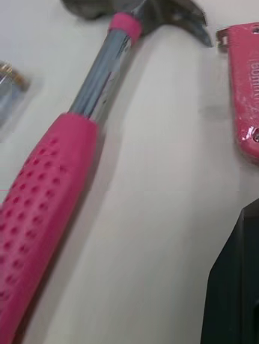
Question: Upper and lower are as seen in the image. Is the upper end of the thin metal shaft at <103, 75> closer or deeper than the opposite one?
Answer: deeper

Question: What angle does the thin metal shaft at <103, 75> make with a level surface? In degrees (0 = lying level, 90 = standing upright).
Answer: 1°

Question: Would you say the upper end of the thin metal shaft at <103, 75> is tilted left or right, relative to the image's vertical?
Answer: right

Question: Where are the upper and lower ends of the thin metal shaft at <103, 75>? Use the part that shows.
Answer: <124, 32> and <82, 117>

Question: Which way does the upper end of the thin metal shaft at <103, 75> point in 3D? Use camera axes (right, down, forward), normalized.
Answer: [0.33, -0.90, 0.28]

